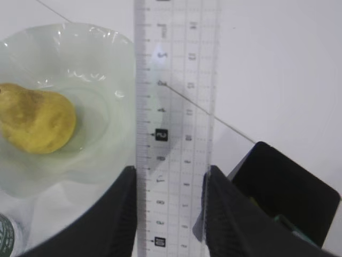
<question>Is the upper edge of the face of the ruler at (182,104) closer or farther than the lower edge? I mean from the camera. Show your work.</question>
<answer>Normal (right, down, forward): x=-0.05, y=0.29, z=-0.95
Result: Closer</answer>
